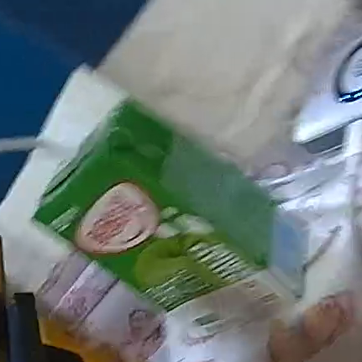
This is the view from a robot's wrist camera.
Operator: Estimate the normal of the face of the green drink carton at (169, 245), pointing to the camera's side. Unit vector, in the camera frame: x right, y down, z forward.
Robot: x=-0.21, y=0.67, z=-0.71
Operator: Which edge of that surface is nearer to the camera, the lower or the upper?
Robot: Upper.
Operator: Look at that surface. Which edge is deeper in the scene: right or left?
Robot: Left.
